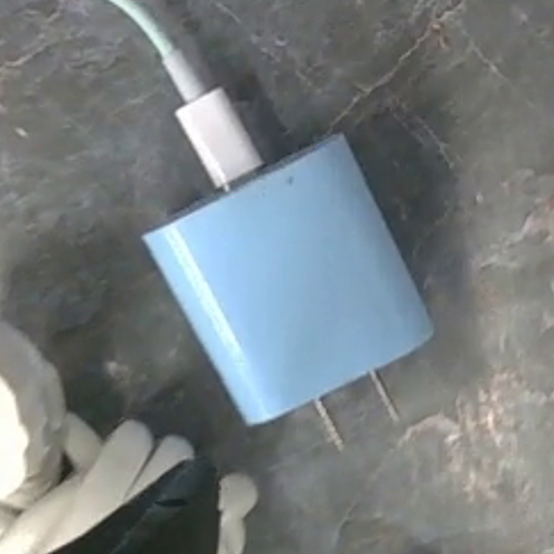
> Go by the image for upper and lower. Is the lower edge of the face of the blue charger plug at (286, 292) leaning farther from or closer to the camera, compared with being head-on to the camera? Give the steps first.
Normal (right, down, forward): [0.00, 0.14, -0.99]
Result: farther
